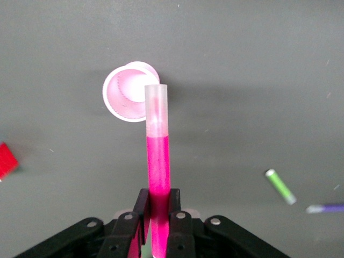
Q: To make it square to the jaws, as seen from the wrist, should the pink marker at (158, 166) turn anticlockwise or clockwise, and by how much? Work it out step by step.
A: Ends: lower (161, 257); upper (155, 84)
Axis, upper to lower (right, down, forward): [0.02, 1.00, 0.10]
Fingers: [0.01, -0.08, 1.00]
Result: 0°
